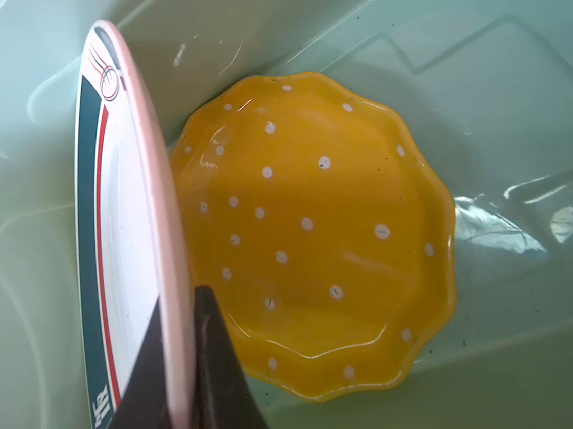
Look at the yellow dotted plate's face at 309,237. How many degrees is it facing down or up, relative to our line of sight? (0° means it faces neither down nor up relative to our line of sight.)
4° down
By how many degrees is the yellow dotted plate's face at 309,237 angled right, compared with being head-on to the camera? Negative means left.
-5
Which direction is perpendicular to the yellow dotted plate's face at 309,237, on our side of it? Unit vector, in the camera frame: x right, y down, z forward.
[-0.14, 0.02, -0.99]
